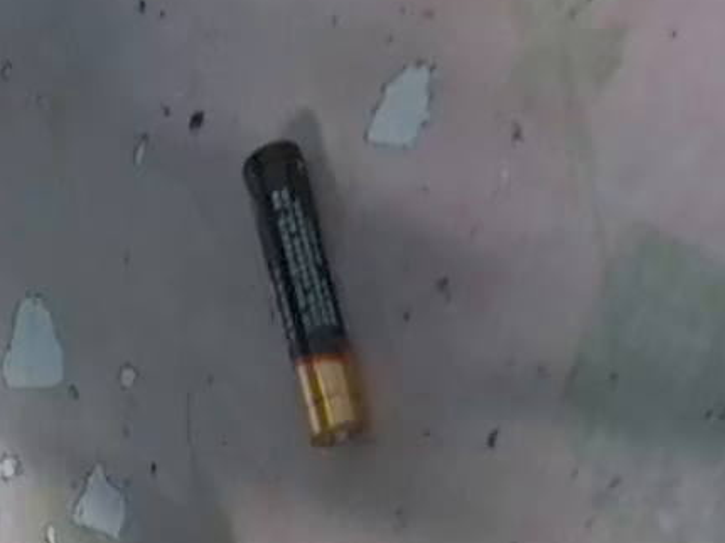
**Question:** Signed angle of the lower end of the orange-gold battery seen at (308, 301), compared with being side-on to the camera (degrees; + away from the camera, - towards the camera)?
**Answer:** -21

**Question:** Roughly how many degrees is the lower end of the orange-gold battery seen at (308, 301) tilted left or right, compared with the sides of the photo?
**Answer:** 14° right

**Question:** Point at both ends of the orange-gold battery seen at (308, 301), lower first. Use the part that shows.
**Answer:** (344, 441) and (268, 145)

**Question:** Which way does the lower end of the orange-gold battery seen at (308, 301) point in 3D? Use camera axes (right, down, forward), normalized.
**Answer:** [0.29, 0.89, -0.36]

